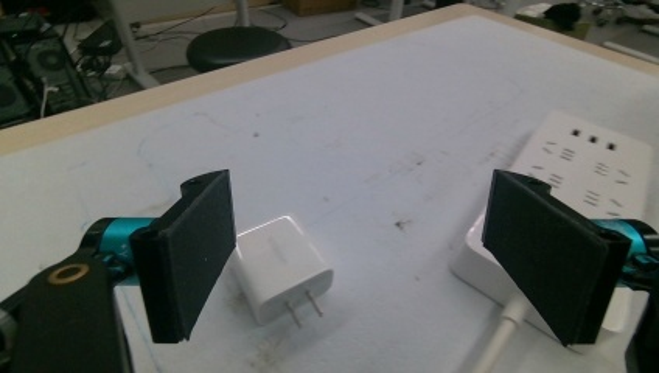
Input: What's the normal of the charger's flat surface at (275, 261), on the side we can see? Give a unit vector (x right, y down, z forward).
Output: [0.04, -0.69, -0.72]
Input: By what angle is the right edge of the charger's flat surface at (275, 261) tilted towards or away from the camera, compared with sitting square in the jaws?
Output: Away from the camera by 3 degrees
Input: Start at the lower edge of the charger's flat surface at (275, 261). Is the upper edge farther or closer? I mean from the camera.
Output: Farther
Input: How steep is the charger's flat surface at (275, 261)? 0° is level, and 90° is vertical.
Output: 1 degree
